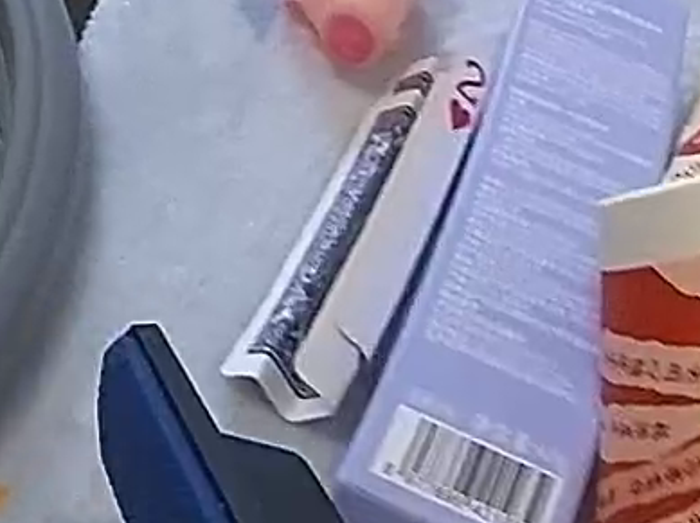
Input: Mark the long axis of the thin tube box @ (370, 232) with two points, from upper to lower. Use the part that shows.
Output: (458, 45) and (270, 413)
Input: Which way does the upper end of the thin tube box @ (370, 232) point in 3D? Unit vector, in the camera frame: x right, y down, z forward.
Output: x=0.40, y=-0.74, z=0.55
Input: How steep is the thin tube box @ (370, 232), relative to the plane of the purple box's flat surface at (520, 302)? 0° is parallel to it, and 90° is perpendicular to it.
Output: 0 deg
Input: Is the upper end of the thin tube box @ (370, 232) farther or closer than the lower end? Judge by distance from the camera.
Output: Farther
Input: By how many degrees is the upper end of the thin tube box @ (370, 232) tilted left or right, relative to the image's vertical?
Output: Right by 27 deg
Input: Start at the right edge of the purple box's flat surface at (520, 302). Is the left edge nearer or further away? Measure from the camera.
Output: Nearer
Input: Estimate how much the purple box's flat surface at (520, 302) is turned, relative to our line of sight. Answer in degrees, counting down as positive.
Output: -31
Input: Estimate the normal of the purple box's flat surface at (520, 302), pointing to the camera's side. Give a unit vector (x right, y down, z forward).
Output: x=0.21, y=-0.51, z=-0.83
